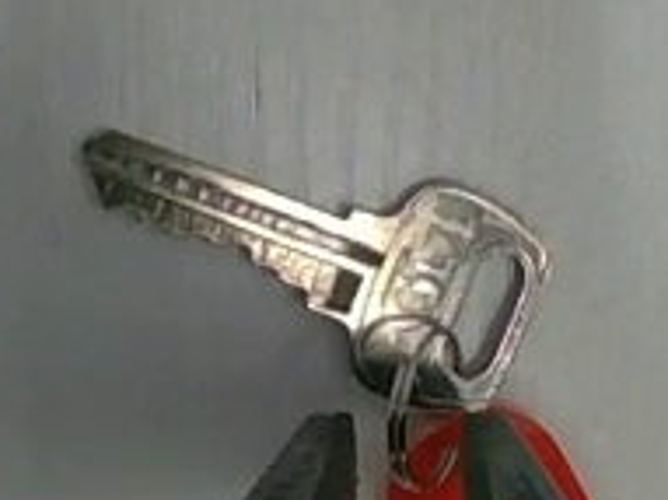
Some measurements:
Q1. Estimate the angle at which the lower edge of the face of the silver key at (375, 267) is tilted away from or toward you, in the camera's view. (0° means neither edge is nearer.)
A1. away by 12°

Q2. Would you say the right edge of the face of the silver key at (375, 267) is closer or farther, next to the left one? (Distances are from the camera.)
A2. farther

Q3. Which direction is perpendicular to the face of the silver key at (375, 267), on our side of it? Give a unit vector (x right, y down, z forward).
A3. [0.29, 0.18, -0.94]

